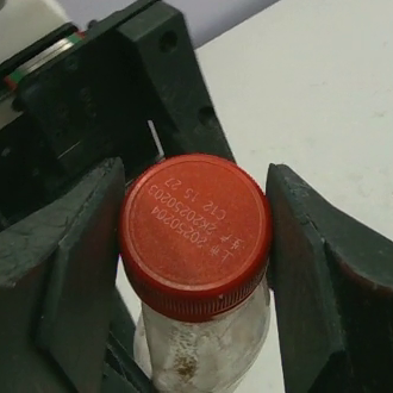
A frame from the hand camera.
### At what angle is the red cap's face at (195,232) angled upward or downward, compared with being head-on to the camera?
21 deg up.

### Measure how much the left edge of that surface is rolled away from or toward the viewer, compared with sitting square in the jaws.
2 deg away.

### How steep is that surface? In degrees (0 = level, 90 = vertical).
11 deg.

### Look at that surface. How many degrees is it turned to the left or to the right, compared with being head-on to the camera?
3 deg left.

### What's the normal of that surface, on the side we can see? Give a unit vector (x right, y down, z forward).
[-0.04, -0.42, -0.90]

